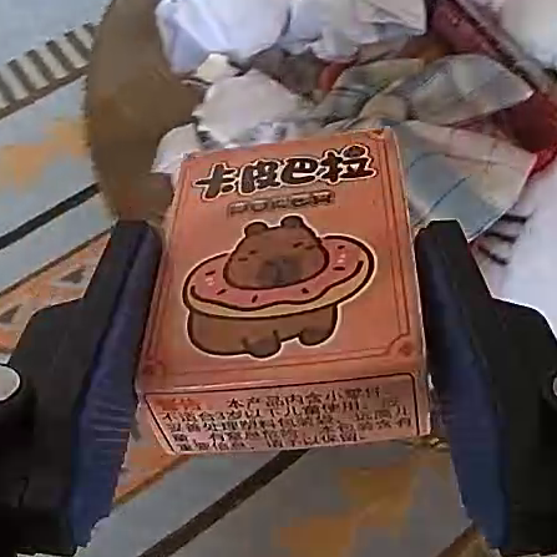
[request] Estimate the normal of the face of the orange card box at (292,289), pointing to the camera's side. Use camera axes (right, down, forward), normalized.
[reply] x=-0.19, y=-0.67, z=-0.72
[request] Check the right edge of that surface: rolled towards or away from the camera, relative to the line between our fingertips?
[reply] Towards
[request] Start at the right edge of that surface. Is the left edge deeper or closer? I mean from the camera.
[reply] Deeper
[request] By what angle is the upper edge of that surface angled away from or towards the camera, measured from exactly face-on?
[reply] 42° away
